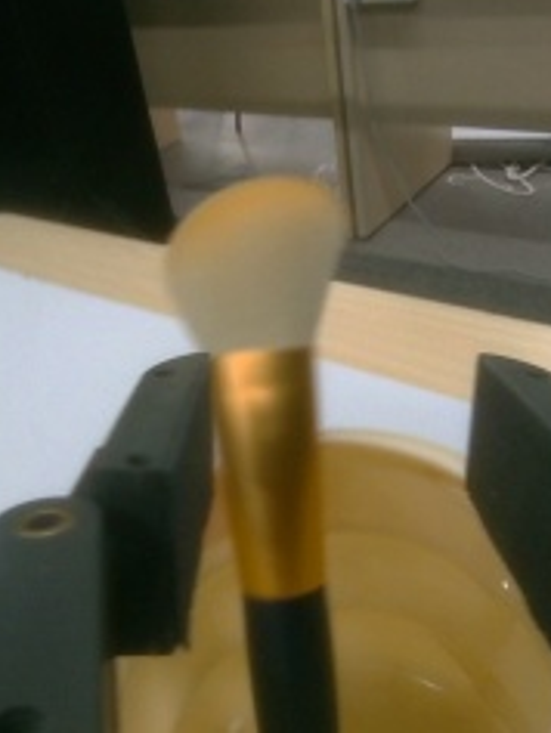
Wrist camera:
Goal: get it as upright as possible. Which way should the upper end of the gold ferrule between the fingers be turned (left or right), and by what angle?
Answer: turn it left by 3°
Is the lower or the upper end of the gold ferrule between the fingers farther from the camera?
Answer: lower
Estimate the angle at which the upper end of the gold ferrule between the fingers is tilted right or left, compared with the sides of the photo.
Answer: left by 5°
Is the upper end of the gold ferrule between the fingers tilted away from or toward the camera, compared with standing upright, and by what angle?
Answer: away by 31°
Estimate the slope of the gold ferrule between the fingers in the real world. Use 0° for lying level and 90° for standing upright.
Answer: 59°
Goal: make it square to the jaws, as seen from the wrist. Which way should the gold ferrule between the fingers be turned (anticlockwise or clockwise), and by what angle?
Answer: turn it clockwise by 6°
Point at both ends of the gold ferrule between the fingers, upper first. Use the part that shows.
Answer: (260, 351) and (283, 596)
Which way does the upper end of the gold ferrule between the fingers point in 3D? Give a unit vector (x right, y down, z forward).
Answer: [-0.09, -0.99, -0.08]
